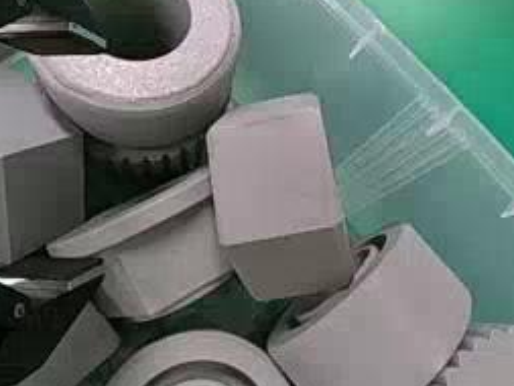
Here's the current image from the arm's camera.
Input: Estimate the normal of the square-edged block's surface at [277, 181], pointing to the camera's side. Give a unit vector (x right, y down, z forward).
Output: [-0.20, -0.20, -0.96]
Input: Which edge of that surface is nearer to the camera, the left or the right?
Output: The right edge.
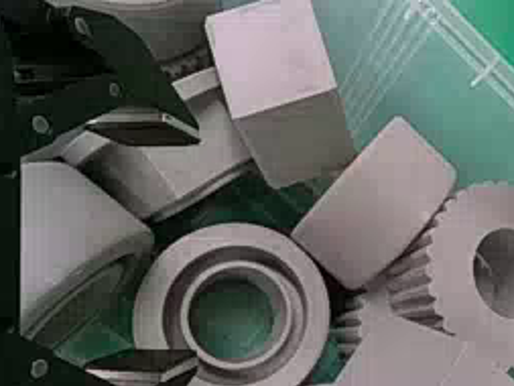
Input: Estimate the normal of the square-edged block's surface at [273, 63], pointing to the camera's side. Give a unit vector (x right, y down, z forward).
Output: [-0.25, -0.22, -0.94]
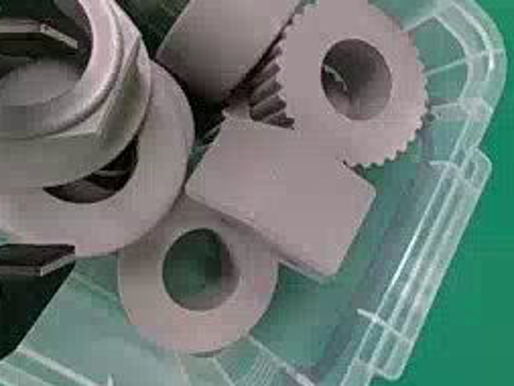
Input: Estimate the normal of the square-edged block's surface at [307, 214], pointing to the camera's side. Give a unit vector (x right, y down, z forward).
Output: [0.34, -0.05, -0.94]
